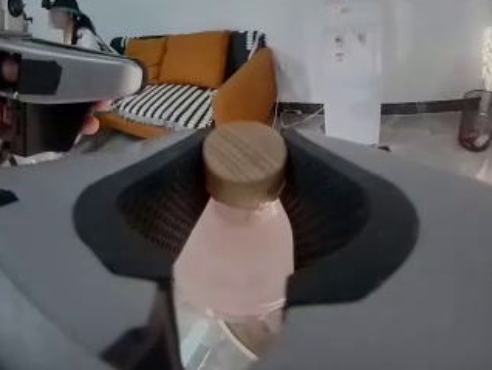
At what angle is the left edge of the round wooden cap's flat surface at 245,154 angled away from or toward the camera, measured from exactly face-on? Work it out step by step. Normal (right, down, forward): x=0.00, y=-0.25, z=-0.97
Result: 0°
